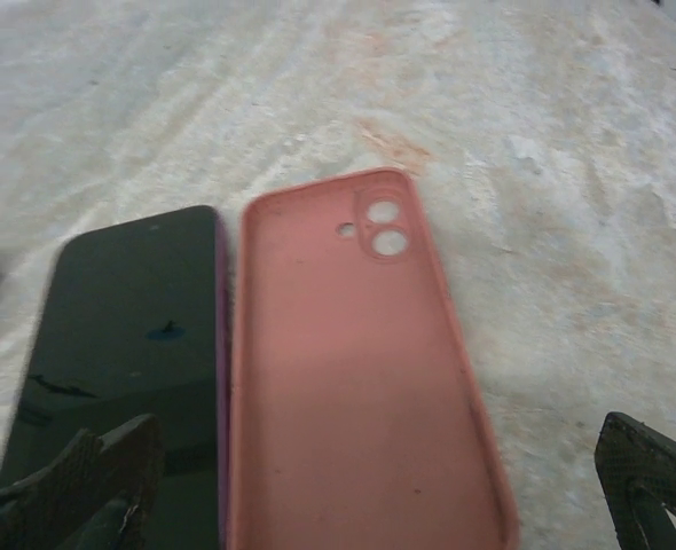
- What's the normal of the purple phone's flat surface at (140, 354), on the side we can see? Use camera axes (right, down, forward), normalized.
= x=-0.18, y=-0.58, z=-0.80
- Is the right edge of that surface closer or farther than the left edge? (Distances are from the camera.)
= Closer.
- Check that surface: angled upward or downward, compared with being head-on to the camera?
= Up.
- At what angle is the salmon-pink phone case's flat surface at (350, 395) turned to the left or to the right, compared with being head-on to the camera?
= 8° left.
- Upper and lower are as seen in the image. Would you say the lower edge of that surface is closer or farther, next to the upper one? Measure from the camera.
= Closer.
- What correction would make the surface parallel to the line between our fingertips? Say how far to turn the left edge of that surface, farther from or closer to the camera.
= Turn it 4° closer to the camera.
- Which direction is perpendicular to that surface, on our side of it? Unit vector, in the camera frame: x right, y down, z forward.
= x=-0.15, y=-0.59, z=-0.79
